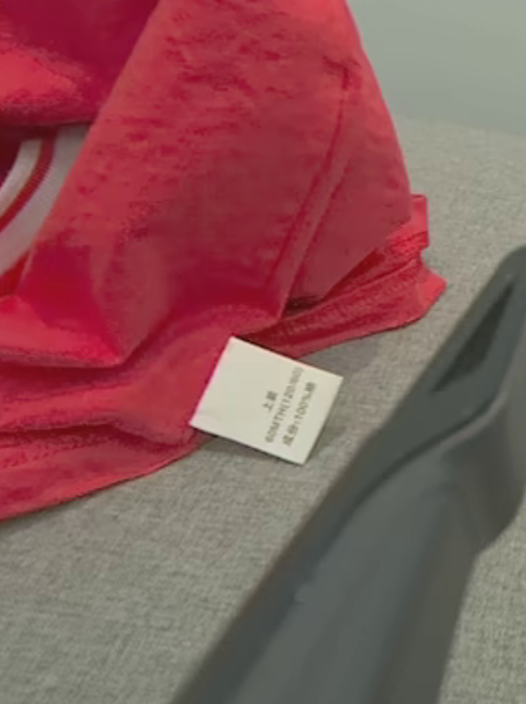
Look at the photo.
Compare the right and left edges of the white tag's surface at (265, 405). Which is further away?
the left edge

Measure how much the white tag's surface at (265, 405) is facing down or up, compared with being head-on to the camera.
down by 9 degrees

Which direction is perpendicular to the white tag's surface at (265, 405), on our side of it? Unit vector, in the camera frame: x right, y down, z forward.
(-0.21, 0.09, -0.97)

